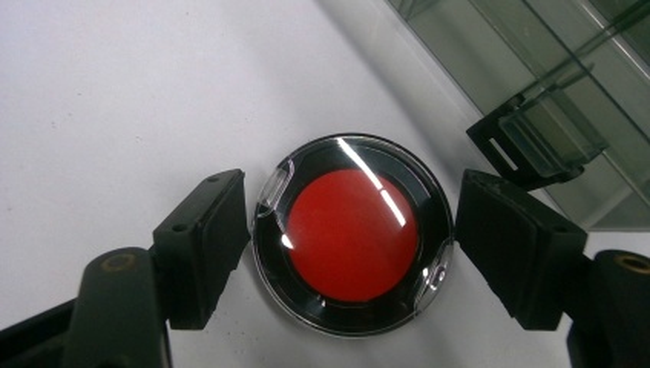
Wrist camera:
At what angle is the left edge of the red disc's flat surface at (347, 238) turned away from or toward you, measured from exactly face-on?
6° toward me
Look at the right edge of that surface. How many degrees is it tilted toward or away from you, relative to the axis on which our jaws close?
1° away from me
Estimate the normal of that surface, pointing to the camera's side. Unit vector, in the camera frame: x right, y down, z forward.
x=0.03, y=-0.13, z=-0.99
